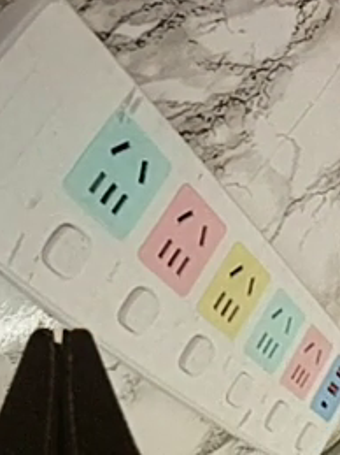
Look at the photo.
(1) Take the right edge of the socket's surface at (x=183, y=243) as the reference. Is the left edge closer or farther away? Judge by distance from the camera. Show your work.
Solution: Normal (right, down, forward): (0.66, 0.20, -0.72)
Result: Closer.
